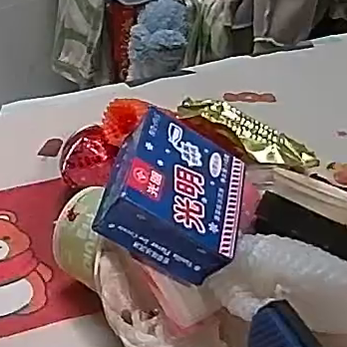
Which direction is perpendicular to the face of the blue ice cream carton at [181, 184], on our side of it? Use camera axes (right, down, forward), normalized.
x=0.55, y=-0.52, z=-0.65
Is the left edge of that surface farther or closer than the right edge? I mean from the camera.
Closer
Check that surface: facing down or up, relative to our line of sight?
Up
